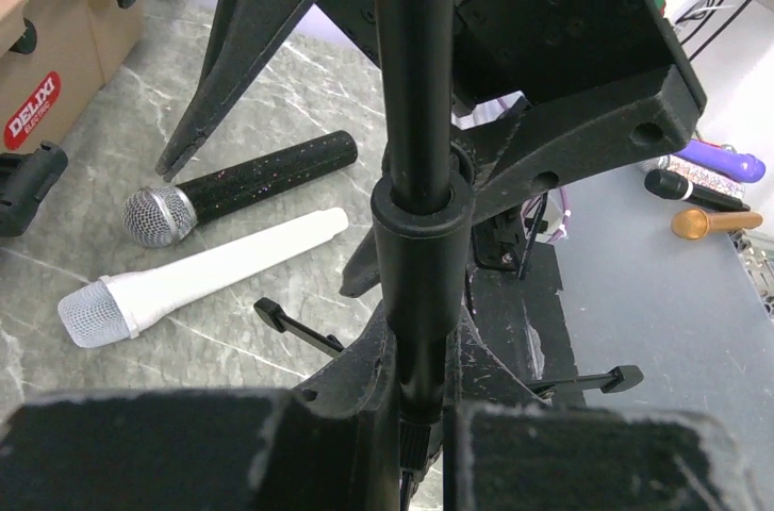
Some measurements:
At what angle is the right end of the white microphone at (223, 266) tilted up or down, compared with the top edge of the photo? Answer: up by 22°
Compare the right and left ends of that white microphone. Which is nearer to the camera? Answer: the left end
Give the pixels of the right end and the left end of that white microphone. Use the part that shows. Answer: (346, 216) and (66, 330)
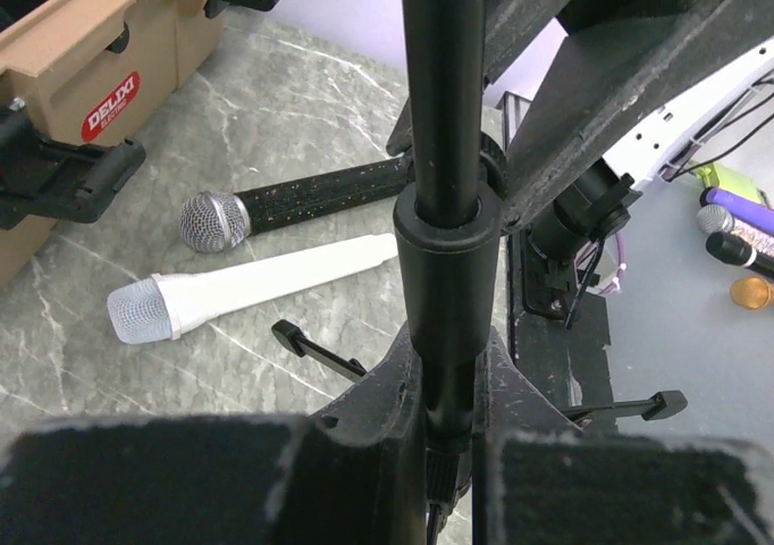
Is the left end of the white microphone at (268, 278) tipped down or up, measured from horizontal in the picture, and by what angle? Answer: down by 16°
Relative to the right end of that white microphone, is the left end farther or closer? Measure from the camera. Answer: closer
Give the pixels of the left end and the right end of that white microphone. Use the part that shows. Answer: (112, 322) and (395, 242)
